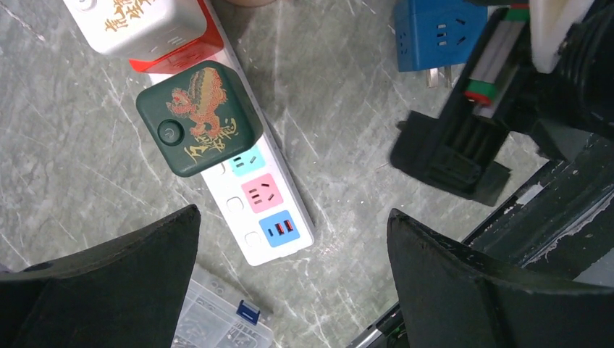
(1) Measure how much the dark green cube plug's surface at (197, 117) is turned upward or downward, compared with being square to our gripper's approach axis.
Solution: up by 37°
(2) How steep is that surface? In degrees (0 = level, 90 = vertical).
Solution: 5°
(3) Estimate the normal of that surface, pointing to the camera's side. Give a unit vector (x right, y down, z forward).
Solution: (0.03, 0.24, -0.97)
